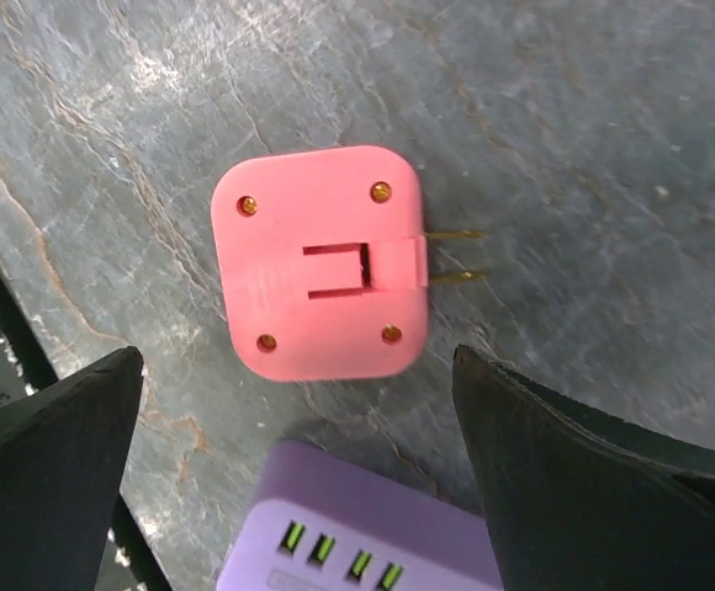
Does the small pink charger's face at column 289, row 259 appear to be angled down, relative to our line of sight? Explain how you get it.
Normal (right, down, forward): (-0.01, 0.29, -0.96)
Result: yes
